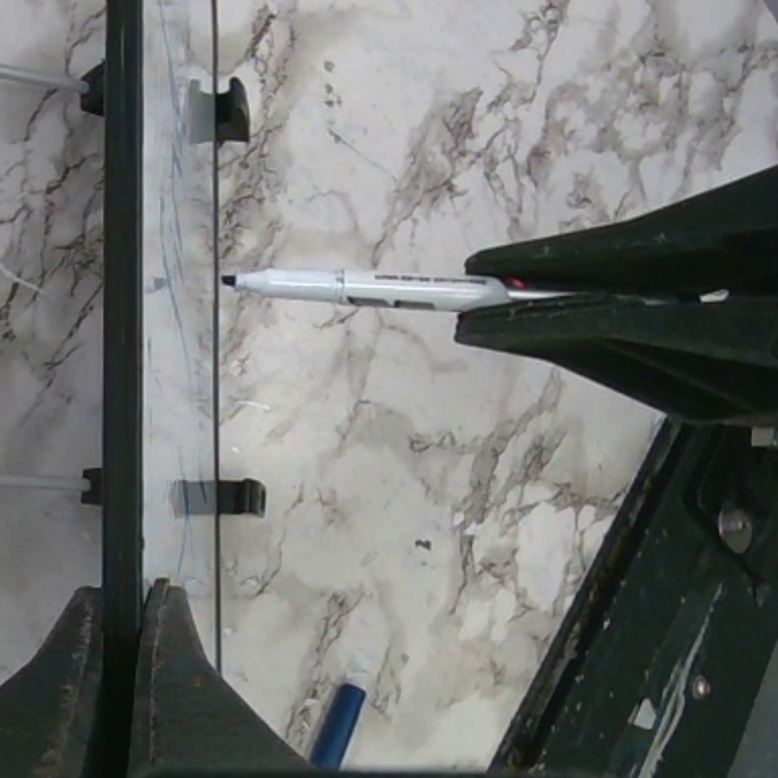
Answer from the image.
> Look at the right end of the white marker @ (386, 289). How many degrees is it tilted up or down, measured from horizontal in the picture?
3 degrees down
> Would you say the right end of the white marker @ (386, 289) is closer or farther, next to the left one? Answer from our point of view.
Farther
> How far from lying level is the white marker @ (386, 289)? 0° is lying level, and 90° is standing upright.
30 degrees
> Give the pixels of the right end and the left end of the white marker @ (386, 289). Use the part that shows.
(563, 299) and (221, 281)
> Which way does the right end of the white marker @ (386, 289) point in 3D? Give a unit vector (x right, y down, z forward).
[0.98, 0.07, 0.16]
